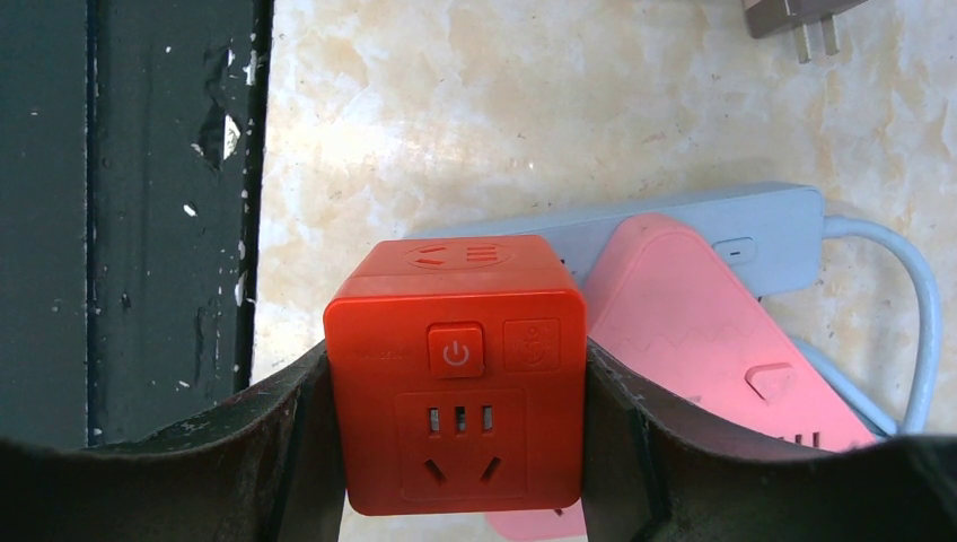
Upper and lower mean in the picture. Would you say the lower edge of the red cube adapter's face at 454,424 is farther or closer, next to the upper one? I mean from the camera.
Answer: farther
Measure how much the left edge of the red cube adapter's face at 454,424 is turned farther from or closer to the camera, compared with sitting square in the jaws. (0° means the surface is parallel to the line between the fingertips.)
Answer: closer by 1 degree
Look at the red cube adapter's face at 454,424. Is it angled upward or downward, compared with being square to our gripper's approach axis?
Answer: up
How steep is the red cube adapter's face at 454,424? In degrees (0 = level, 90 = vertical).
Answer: 5 degrees
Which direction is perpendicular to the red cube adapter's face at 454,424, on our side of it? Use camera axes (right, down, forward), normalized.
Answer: [0.02, 0.23, -0.97]
